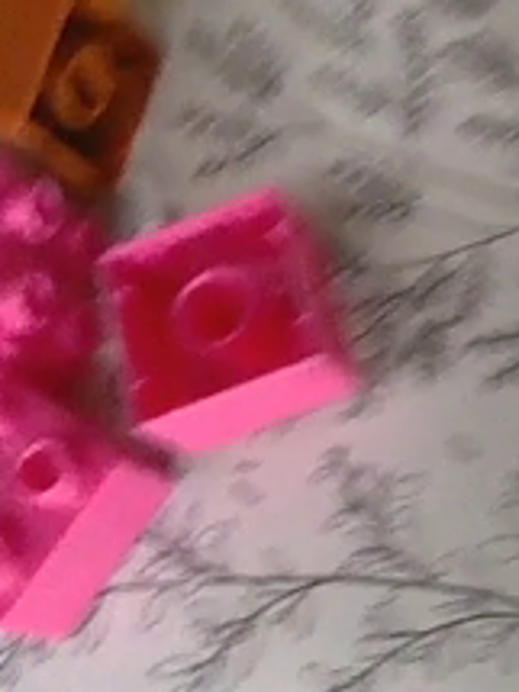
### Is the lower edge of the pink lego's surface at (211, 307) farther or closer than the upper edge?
closer

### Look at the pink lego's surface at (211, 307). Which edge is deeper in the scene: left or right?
left

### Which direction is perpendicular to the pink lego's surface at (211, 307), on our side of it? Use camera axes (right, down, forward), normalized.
x=-0.38, y=-0.31, z=-0.87

